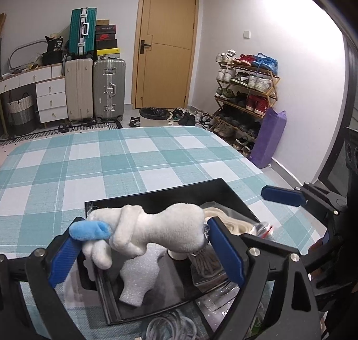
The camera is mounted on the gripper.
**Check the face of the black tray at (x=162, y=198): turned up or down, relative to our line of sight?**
Down.

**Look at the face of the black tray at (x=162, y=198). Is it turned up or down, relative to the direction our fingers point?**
Down.

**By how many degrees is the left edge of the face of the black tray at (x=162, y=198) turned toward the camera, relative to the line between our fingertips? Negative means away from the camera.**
18

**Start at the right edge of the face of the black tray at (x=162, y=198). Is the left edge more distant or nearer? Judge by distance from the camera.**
Nearer.

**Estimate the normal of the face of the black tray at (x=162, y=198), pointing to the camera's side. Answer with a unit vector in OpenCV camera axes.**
[0.47, 0.47, -0.75]

